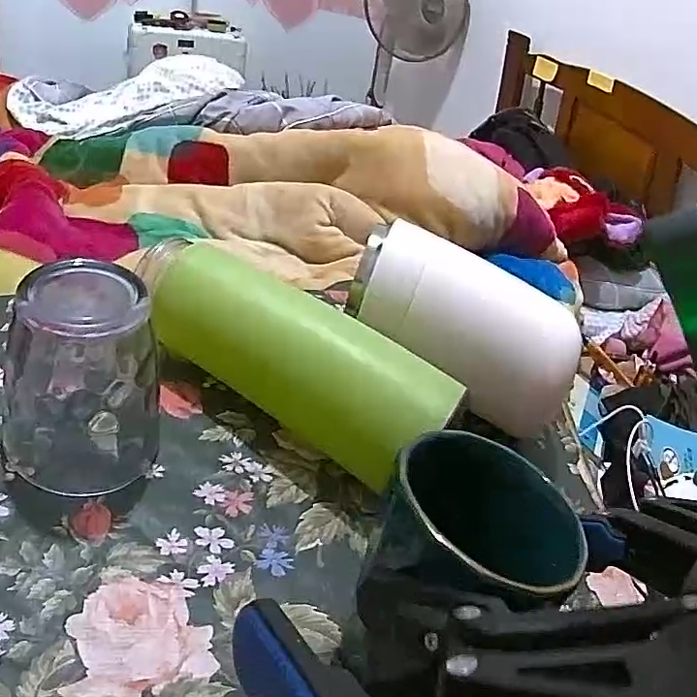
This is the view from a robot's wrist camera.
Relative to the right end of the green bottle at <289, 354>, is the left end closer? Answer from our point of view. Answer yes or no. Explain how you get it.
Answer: Ends: left <135, 265>; right <434, 454>
Axis, right to left (right, down, forward): (-0.84, -0.49, 0.23)
Result: No
